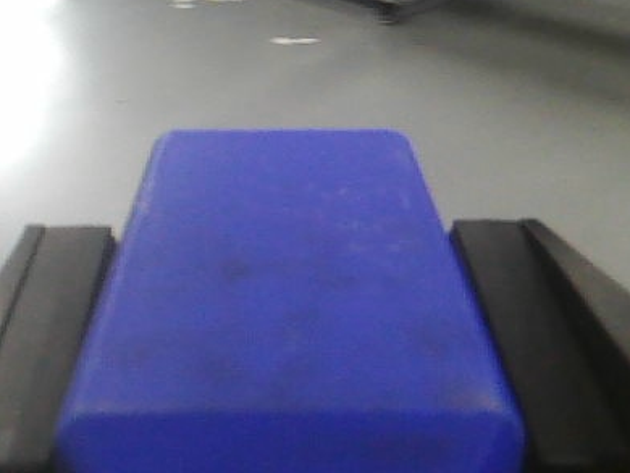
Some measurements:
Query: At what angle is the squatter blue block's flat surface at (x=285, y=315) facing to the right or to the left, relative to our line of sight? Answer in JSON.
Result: {"direction": "right", "degrees": 1}
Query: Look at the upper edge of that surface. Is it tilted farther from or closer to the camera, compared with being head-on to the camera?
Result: Farther.
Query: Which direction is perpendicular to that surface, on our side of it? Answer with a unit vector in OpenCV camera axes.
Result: x=0.02, y=-0.82, z=-0.57
